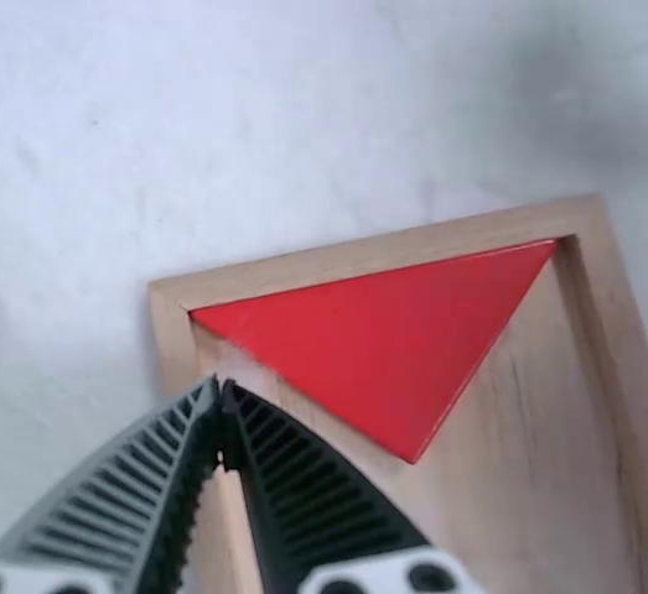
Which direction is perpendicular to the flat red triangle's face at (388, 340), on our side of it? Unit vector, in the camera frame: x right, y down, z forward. (0.07, -0.10, -0.99)
